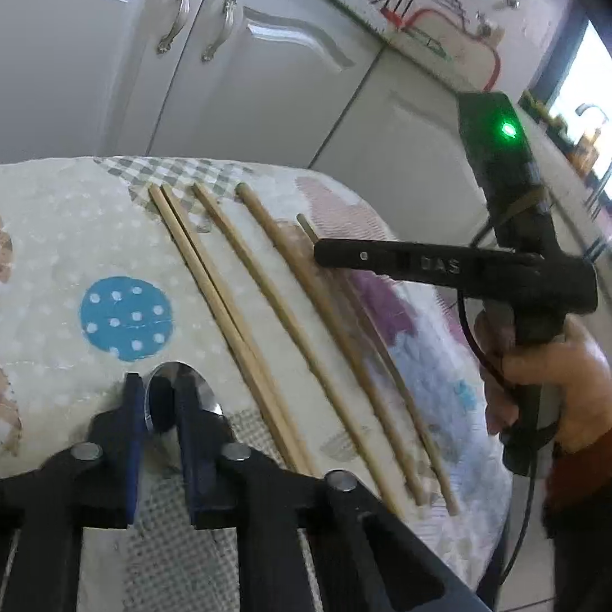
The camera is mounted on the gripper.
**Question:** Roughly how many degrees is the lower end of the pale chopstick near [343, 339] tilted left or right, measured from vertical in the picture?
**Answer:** Right by 30 degrees

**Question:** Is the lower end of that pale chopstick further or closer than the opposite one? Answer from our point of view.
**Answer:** Closer

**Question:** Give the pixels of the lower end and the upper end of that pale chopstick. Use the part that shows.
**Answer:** [421, 505] and [237, 185]

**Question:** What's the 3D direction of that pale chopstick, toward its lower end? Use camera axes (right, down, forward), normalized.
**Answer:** x=0.52, y=0.82, z=-0.24

